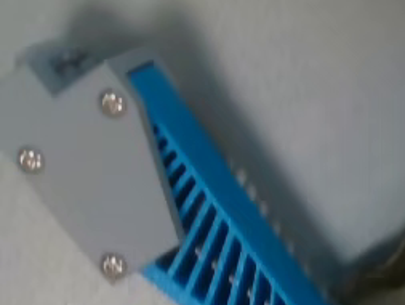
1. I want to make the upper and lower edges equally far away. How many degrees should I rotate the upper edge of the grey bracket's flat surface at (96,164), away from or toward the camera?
Turn it 14° away from the camera.
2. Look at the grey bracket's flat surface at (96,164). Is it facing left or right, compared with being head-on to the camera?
Left.
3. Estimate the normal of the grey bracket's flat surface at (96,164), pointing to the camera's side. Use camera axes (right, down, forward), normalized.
x=-0.25, y=0.21, z=-0.94
